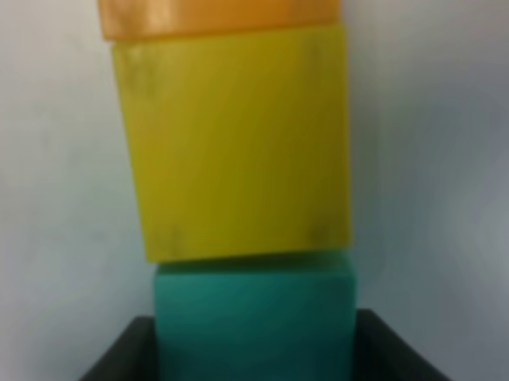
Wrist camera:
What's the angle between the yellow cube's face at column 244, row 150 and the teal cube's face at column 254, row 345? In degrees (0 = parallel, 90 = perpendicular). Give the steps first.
Normal (right, down, forward): x=0.05, y=0.21, z=-0.98
Other normal: x=0.03, y=0.19, z=-0.98
Result: 2 degrees
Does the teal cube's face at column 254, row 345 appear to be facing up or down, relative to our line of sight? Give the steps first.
Normal (right, down, forward): x=0.03, y=0.19, z=-0.98
Result: down
